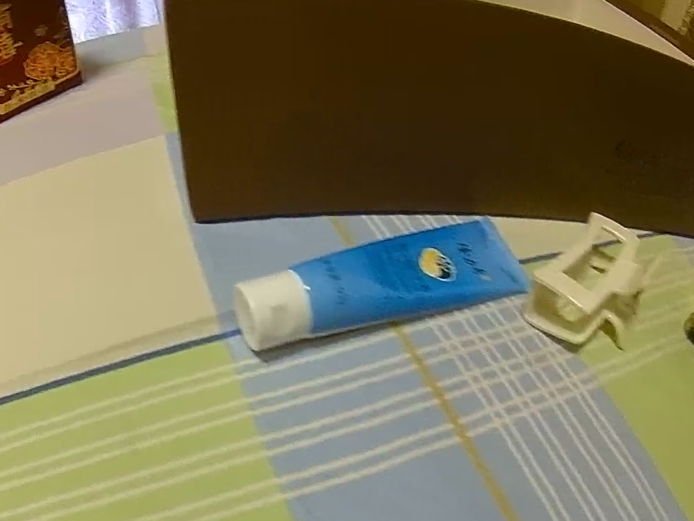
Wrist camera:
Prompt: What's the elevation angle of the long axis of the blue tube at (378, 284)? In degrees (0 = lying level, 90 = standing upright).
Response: 8 degrees

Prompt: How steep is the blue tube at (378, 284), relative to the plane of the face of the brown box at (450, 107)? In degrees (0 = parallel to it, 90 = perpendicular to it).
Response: 22 degrees

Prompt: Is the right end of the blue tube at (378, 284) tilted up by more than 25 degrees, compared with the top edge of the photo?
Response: No

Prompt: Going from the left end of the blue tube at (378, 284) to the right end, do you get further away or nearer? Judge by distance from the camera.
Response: Further away

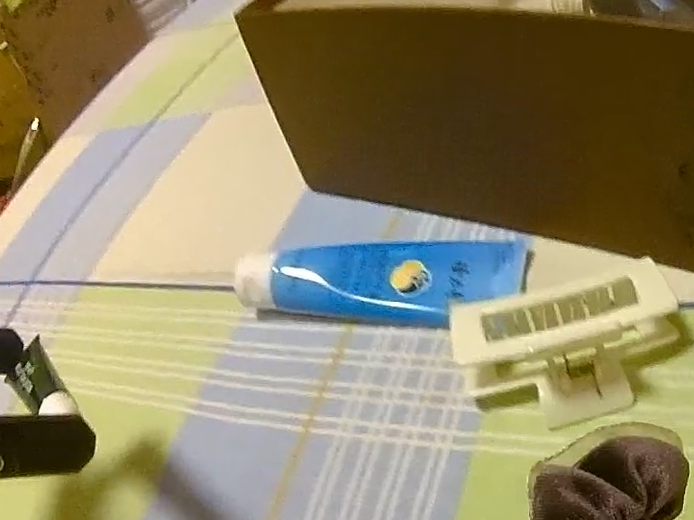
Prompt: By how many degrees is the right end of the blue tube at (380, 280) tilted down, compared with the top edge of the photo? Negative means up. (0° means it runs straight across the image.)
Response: -1

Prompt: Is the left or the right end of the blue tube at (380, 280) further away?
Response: Left

